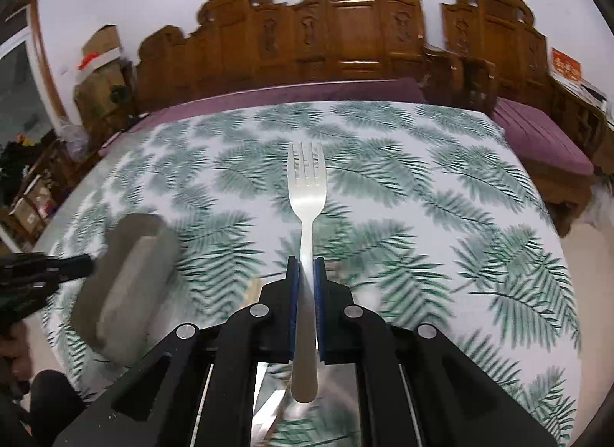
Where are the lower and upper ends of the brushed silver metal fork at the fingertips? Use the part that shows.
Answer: 305,403 and 308,142
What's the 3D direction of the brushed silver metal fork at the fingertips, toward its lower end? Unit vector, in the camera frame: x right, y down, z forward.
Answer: x=-0.01, y=0.84, z=-0.54
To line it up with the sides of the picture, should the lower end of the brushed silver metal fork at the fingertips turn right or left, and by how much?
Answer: turn it right by 1 degree
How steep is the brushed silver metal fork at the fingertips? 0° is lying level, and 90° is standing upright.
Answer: 8 degrees
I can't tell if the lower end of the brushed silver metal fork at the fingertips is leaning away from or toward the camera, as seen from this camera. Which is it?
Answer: toward the camera
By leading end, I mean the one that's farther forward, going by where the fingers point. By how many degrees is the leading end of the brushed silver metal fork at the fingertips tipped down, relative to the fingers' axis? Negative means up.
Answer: -38
